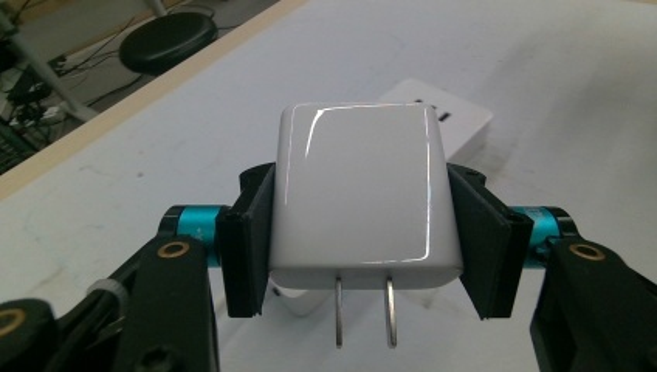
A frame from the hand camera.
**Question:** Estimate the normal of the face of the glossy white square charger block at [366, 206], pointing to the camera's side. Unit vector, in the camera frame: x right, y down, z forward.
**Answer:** (-0.06, -0.39, -0.92)

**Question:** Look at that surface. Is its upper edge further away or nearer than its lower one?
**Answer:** further away

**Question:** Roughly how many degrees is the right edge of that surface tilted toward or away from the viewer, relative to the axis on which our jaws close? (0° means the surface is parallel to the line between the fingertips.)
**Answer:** 3° toward

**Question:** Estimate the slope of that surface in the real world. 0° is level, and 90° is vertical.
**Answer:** 17°

